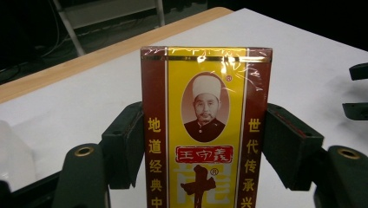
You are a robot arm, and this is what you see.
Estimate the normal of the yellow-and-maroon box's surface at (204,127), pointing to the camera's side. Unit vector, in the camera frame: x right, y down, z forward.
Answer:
[0.00, 0.21, -0.98]
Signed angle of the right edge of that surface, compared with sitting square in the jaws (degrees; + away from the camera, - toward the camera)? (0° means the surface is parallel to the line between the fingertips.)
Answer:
0
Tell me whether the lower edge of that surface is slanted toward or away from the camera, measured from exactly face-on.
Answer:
Away.
